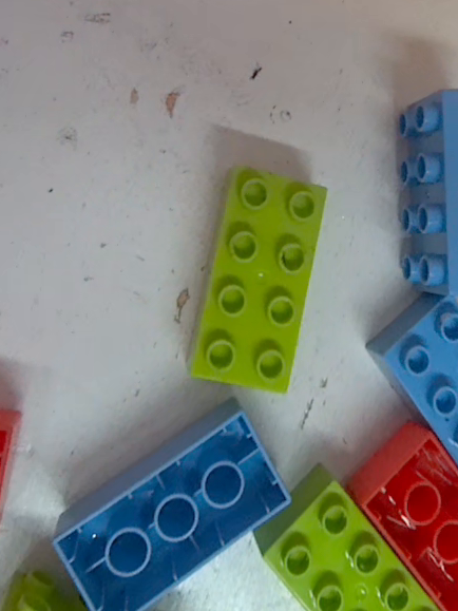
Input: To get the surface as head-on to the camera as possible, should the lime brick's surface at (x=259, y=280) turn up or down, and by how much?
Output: Turn it 3° up.
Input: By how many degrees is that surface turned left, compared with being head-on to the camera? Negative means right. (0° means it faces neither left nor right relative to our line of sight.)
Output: -11
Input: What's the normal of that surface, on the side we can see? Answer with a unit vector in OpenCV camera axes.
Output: [0.15, 0.09, -0.98]
